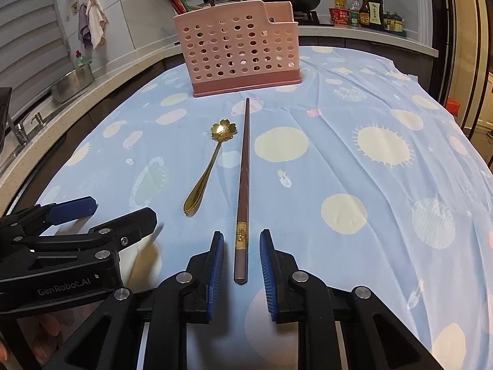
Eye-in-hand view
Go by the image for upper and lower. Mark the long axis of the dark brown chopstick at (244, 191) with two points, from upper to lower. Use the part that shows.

(247, 98) and (240, 284)

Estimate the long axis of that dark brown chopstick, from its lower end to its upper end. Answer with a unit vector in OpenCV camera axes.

x=0.02, y=-0.72, z=0.70

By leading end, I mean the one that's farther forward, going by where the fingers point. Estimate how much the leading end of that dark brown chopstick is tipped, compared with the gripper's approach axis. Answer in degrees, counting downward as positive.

-32

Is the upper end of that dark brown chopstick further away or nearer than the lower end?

further away

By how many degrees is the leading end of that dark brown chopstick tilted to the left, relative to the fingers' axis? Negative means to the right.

-2

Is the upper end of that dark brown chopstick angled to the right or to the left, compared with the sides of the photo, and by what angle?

to the right by 2°

